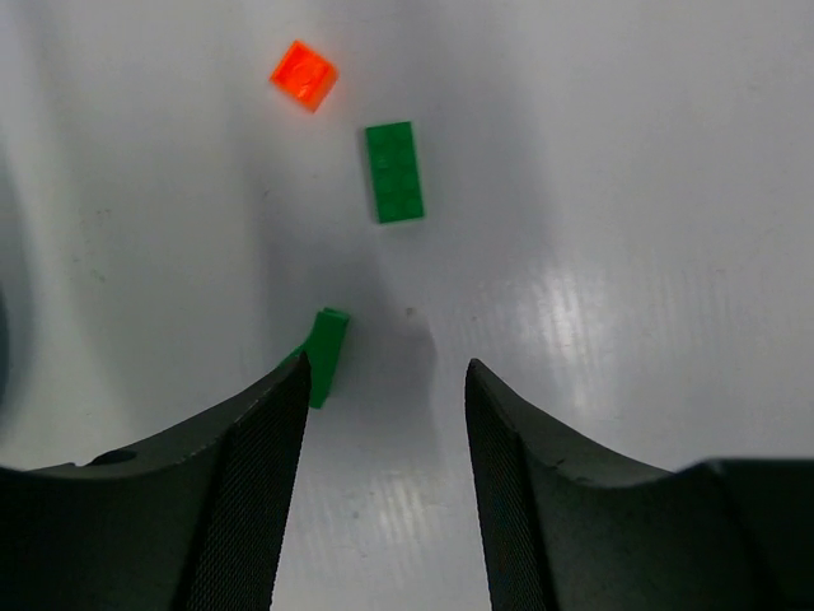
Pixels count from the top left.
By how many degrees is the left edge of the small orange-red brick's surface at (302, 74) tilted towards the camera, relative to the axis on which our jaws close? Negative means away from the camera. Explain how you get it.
Normal (right, down, forward): [-0.02, 0.11, -0.99]
Line between the fingertips: [1.00, 0.01, 0.00]
Result: -1
